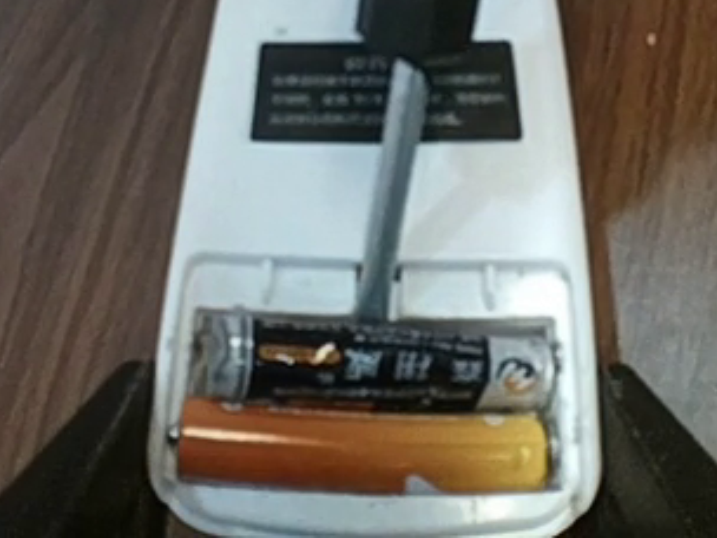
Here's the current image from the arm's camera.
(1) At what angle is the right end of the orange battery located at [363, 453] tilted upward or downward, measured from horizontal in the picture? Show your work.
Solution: Ends: right [548, 453]; left [178, 438]
Result: 2° down.
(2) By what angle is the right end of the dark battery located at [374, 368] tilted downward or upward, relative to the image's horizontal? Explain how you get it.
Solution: Ends: right [555, 371]; left [194, 353]
Result: 3° down.
